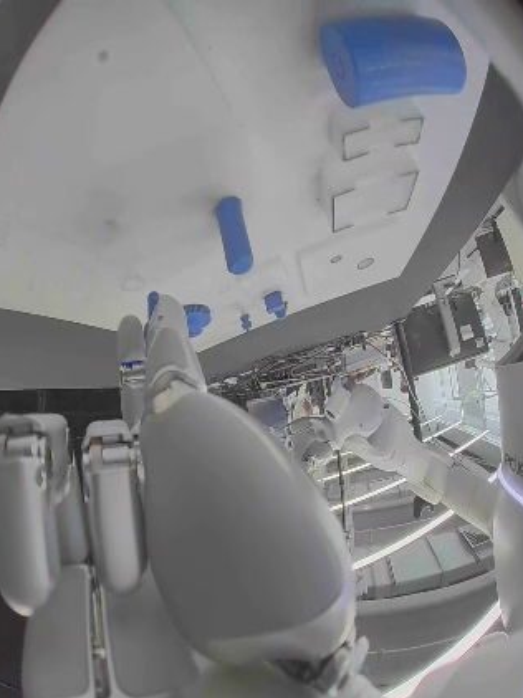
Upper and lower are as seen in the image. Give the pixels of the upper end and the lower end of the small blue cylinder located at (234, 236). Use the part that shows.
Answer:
(225, 197) and (243, 273)
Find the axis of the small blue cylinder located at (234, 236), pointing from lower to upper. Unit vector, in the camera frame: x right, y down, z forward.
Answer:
[-0.22, -0.94, 0.27]
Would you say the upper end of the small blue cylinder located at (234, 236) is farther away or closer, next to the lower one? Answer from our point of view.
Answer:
farther away
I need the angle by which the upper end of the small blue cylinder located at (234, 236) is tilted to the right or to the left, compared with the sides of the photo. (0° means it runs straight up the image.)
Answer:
left by 13 deg
